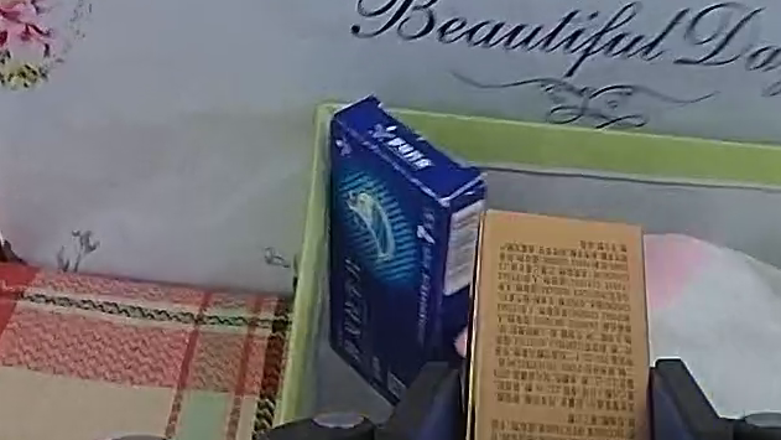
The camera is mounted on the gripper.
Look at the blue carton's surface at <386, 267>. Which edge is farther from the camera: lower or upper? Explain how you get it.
Normal (right, down, forward): (-0.77, 0.36, -0.53)
Result: Lower.
